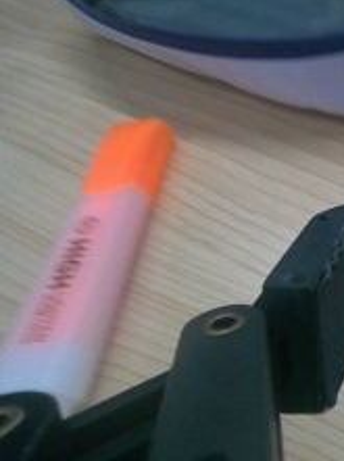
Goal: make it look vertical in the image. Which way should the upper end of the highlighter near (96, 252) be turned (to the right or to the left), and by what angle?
Turn it 22 deg left

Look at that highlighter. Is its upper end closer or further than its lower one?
Further

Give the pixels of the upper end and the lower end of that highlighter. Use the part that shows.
(149, 116) and (32, 413)

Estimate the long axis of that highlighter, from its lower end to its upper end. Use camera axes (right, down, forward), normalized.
(0.18, -0.80, 0.57)

